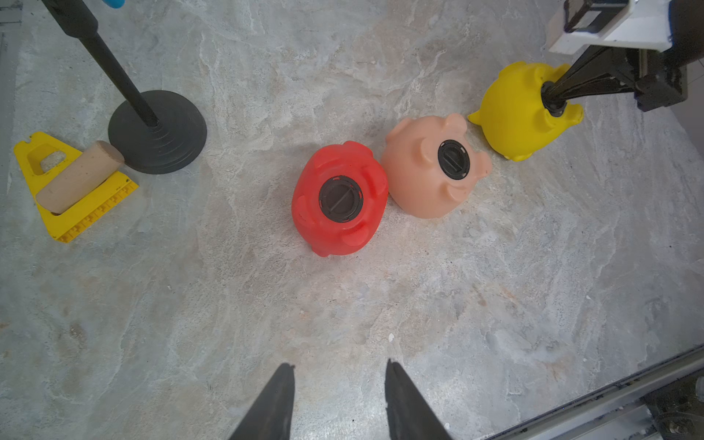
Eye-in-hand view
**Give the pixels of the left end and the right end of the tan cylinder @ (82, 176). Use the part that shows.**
(46, 209) and (114, 147)

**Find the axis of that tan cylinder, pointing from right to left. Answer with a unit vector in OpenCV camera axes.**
[-0.75, 0.66, -0.09]

